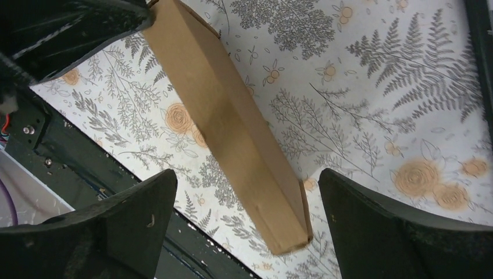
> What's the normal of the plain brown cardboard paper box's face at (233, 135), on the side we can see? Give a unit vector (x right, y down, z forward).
[-0.07, 0.12, -0.99]
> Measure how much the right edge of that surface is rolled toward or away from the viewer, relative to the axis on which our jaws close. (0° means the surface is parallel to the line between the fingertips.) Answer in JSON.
{"direction": "toward", "degrees": 3}
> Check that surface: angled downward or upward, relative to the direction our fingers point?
up
